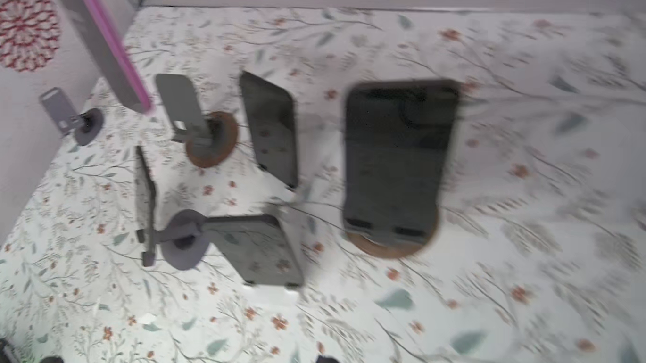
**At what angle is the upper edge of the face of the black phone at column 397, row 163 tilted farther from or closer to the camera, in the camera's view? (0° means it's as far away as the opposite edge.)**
closer to the camera by 42°

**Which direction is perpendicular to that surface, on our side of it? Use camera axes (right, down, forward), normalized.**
[-0.23, 0.70, -0.68]

